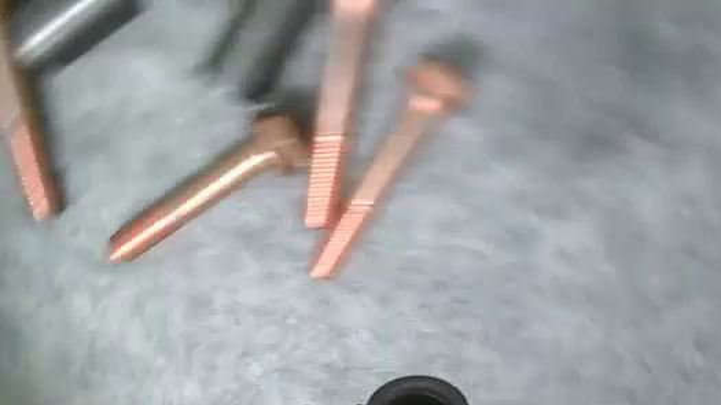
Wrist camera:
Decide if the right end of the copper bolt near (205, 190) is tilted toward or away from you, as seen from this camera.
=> Toward me
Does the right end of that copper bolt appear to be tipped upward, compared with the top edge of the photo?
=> Yes
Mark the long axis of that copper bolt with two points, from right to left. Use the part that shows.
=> (296, 128) and (107, 256)
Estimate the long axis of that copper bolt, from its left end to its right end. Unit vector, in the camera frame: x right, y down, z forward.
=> [0.80, -0.49, -0.34]
